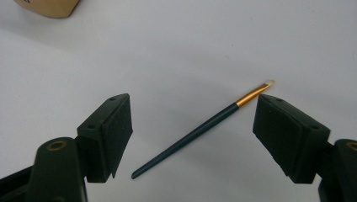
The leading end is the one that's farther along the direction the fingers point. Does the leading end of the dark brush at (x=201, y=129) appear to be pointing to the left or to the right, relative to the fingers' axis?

right

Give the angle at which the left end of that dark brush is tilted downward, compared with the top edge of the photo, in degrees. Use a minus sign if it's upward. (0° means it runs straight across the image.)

35

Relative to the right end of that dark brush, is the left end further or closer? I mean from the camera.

closer

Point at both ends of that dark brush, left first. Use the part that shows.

(x=131, y=177) and (x=272, y=80)

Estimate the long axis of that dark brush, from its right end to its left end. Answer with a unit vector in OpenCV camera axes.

(-0.83, 0.55, -0.10)

